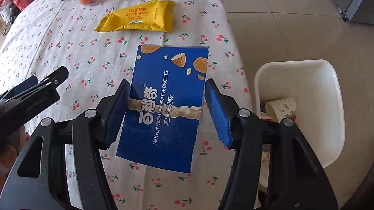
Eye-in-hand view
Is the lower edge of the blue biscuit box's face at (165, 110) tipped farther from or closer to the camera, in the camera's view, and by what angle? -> closer to the camera by 1 deg
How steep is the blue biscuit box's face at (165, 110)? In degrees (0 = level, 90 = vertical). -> 11 deg
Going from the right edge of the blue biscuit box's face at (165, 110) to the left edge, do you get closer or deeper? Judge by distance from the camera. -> deeper
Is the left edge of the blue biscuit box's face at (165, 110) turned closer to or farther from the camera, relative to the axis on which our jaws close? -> farther from the camera
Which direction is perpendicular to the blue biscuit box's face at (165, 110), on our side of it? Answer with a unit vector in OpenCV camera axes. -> (-0.08, -0.04, -1.00)
